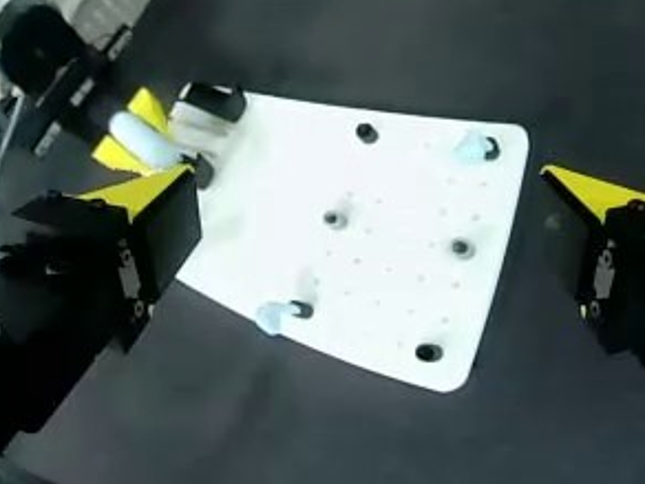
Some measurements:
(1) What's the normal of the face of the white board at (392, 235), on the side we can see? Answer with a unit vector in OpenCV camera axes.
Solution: x=-0.46, y=-0.24, z=-0.85
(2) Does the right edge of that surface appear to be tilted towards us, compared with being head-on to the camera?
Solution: Yes
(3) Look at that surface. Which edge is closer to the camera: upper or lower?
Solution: The lower edge
